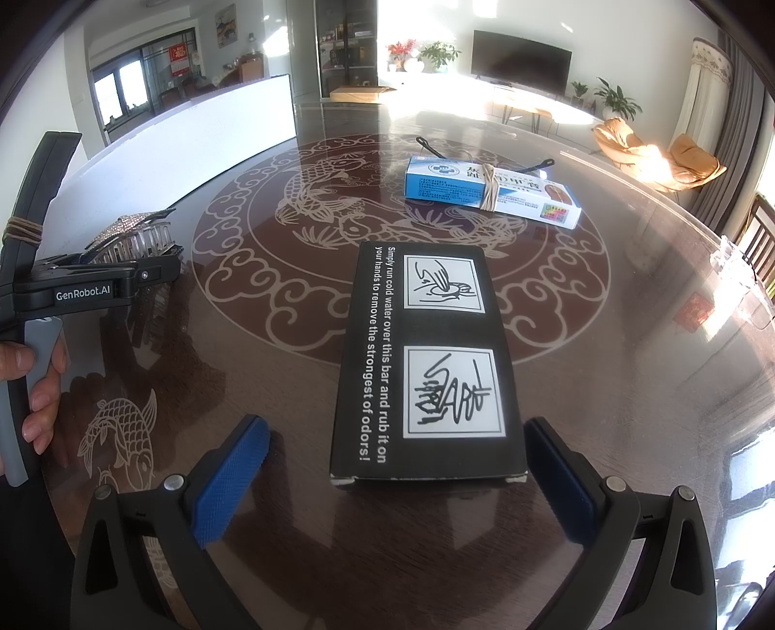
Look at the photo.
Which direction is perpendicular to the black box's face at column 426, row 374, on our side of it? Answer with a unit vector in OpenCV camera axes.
(-0.01, -0.64, -0.77)
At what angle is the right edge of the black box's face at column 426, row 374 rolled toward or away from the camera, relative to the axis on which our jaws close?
0 degrees.
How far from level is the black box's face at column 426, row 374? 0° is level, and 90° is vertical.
1 degree.
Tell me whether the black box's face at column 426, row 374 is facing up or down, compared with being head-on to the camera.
Up.
